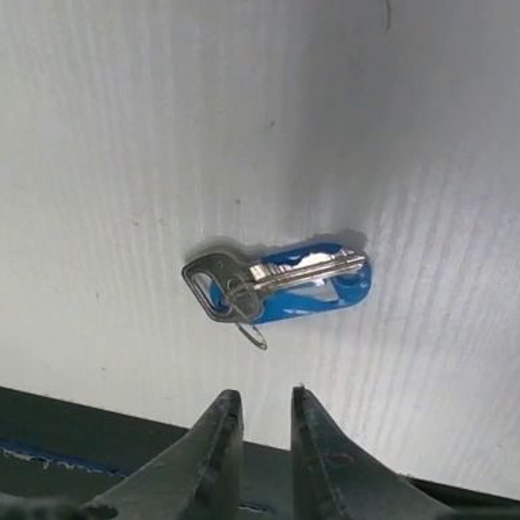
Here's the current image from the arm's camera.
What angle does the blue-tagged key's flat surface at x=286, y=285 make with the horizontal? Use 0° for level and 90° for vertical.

5 deg

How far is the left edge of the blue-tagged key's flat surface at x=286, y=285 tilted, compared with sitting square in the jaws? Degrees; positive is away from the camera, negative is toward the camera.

14

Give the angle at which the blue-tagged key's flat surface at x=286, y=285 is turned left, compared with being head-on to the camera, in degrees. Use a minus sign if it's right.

16

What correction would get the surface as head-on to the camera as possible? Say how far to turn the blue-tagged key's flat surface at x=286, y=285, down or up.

Turn it up by 38 deg

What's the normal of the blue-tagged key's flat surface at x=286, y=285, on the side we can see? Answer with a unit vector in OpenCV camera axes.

(-0.25, 0.57, -0.78)

